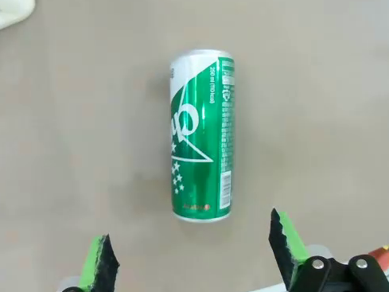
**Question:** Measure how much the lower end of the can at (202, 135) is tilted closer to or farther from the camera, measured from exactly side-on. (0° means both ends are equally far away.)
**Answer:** farther by 6 deg

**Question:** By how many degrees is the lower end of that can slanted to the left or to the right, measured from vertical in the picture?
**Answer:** left by 2 deg

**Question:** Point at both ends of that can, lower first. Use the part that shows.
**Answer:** (198, 221) and (204, 49)

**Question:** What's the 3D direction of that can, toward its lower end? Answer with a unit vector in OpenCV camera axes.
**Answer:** [-0.03, 0.99, 0.14]

